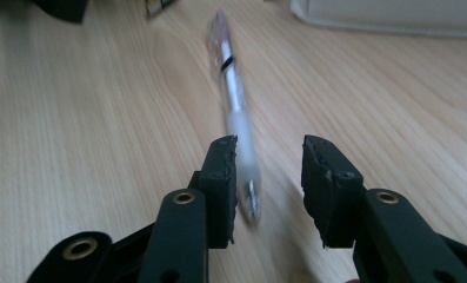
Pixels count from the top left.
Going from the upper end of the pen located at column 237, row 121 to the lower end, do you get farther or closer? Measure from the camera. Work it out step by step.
Ends: lower column 259, row 224; upper column 213, row 11
Axis, upper to lower (right, down, forward): (0.16, 0.82, -0.54)
Result: Closer
